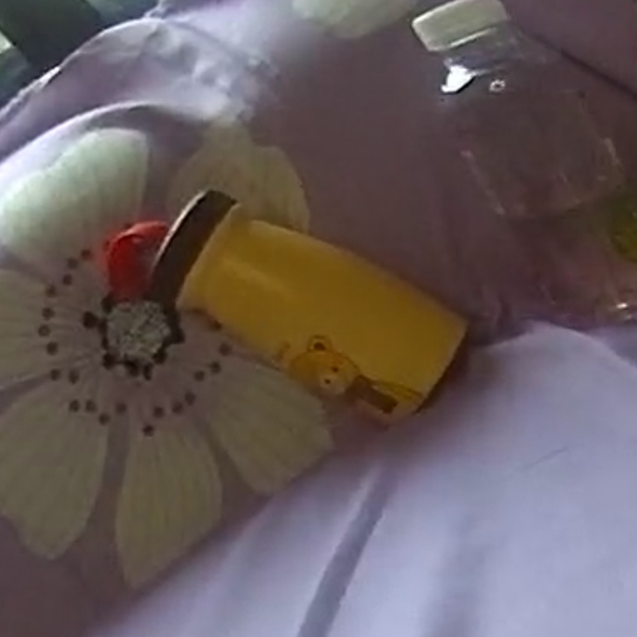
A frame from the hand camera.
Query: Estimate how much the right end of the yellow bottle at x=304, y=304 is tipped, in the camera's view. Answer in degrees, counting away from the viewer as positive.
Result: -5
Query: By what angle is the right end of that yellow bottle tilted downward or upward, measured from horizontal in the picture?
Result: 29 deg downward.
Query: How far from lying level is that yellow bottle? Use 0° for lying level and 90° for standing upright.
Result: 55 deg.
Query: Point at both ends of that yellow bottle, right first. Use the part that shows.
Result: x=438, y=384 and x=167, y=232
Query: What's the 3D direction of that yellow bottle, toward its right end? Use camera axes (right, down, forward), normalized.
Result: (0.85, 0.53, -0.07)
